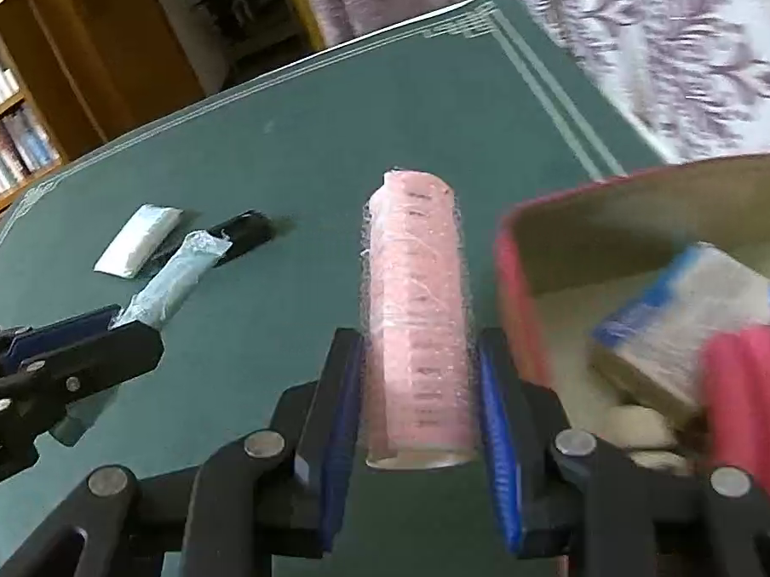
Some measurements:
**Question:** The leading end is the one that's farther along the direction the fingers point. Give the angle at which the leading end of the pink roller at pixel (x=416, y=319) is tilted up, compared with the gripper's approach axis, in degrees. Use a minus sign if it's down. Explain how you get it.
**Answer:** Ends: upper (x=411, y=170); lower (x=421, y=467)
Axis, lower to upper (right, down, forward): x=0.00, y=-0.88, z=0.48
Fingers: x=0.06, y=-0.40, z=0.92
Result: 38

